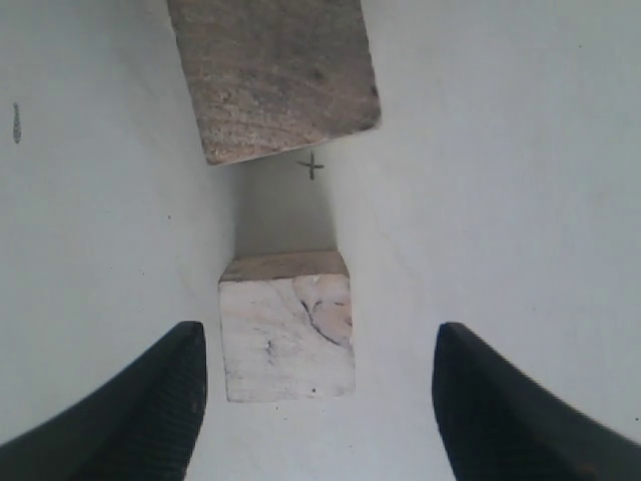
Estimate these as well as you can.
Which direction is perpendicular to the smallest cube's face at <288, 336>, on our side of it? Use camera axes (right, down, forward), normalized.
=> x=0.02, y=0.11, z=-0.99
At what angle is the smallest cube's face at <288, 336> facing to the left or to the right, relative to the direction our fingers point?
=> 0 deg
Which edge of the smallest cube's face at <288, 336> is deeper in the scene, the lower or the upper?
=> Lower
